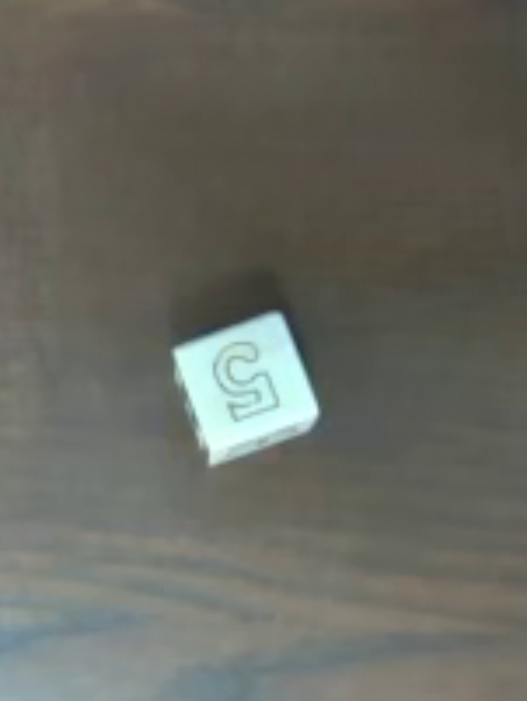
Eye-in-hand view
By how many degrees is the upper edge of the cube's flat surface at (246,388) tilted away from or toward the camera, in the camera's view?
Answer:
10° away
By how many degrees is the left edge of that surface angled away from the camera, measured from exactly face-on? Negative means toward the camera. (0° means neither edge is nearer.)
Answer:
-2
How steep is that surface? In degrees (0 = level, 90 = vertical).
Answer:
1°
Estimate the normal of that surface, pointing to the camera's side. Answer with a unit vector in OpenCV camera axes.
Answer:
x=0.05, y=-0.20, z=-0.98
